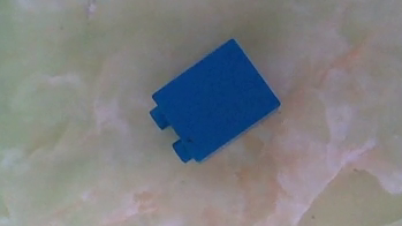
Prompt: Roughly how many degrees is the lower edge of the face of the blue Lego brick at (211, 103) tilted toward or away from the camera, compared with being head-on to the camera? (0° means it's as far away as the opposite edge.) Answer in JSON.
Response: {"direction": "toward", "degrees": 8}

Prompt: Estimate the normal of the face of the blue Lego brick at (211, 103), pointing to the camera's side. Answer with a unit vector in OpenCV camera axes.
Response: (-0.07, -0.13, -0.99)

